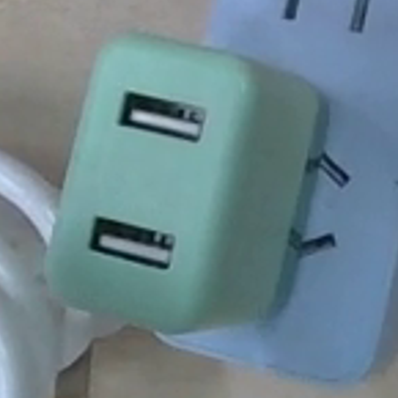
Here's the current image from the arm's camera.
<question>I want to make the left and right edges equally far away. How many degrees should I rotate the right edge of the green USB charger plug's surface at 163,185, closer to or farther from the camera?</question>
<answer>Turn it 22° farther from the camera.</answer>
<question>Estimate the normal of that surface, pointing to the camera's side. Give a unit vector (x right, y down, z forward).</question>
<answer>[-0.35, -0.03, -0.94]</answer>
